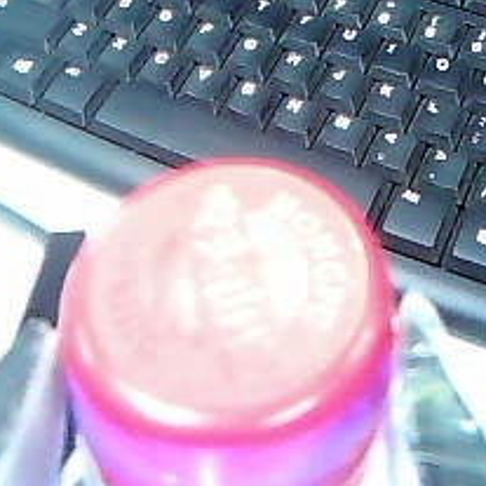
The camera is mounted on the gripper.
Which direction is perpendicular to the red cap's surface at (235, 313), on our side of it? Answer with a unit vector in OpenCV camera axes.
(-0.02, -0.57, -0.82)
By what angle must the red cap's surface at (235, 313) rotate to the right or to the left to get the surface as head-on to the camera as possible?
turn it 1 degree to the right
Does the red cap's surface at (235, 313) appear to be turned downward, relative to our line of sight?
no
